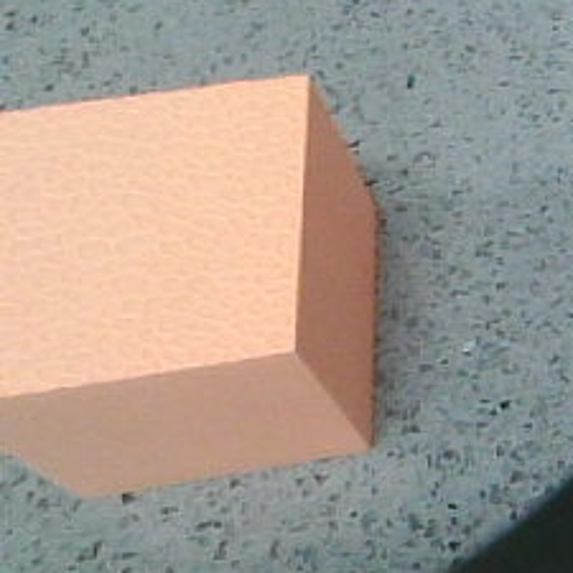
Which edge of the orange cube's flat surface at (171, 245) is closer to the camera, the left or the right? Right
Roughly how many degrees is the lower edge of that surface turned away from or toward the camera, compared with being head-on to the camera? Toward by 28°
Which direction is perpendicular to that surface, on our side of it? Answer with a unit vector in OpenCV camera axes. [-0.24, -0.42, -0.88]
